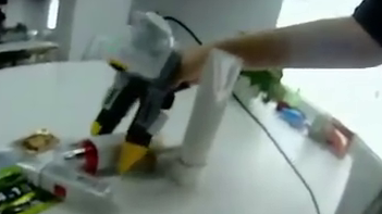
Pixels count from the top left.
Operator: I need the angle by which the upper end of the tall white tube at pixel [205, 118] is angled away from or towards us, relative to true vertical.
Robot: Away from us by 2°.
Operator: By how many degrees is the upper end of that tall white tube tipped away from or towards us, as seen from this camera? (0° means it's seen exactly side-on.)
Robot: Towards us by 16°.
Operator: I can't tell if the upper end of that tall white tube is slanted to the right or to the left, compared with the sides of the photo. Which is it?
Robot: To the right.
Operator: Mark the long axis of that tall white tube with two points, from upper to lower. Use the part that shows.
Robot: [225, 52] and [181, 184]
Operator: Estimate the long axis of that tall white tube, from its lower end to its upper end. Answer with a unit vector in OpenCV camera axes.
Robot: x=0.29, y=-0.93, z=-0.23
